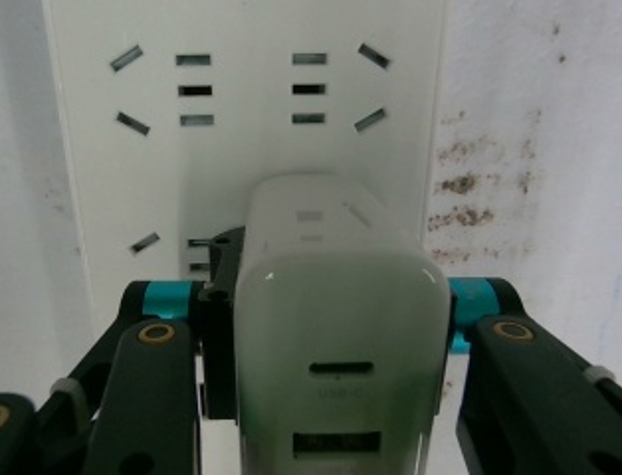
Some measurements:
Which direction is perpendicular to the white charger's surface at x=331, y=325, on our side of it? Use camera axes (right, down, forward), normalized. x=0.13, y=0.31, z=-0.94
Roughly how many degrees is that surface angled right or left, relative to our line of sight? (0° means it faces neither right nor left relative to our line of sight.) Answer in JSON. {"direction": "right", "degrees": 11}
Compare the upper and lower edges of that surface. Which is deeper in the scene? lower
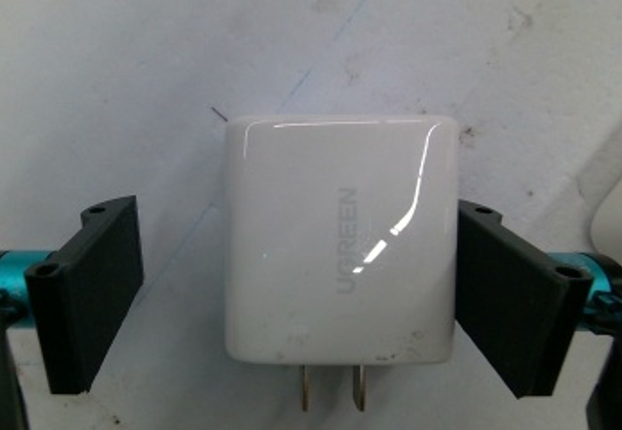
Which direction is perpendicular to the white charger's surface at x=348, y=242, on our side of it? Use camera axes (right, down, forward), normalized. x=0.12, y=0.04, z=-0.99
